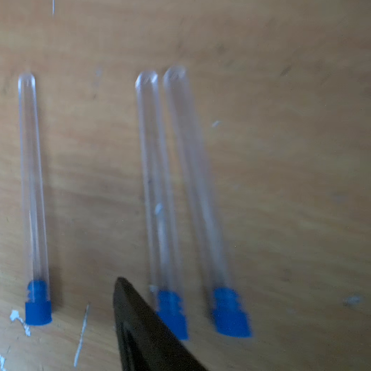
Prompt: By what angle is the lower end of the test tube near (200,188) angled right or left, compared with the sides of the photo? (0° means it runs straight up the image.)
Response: 12 degrees right

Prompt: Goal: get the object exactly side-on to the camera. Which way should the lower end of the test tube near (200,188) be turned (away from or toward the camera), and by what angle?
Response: turn it 13 degrees away from the camera

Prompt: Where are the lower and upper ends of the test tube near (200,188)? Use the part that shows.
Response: (230,336) and (174,66)

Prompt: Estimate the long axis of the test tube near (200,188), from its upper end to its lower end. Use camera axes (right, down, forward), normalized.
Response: [0.14, 0.97, -0.20]

